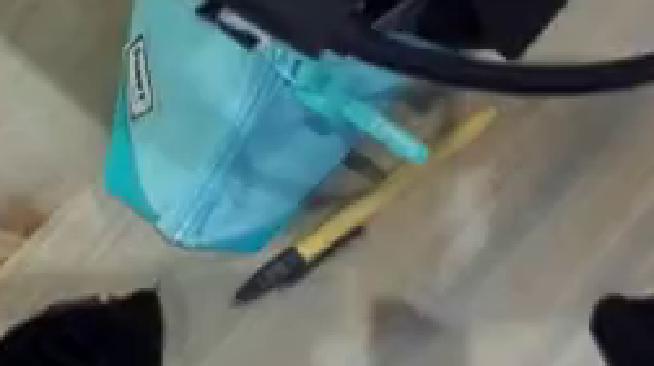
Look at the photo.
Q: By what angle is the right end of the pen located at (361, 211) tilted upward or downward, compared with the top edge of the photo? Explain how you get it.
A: Ends: right (494, 110); left (237, 305)
Result: Up by 37 degrees.
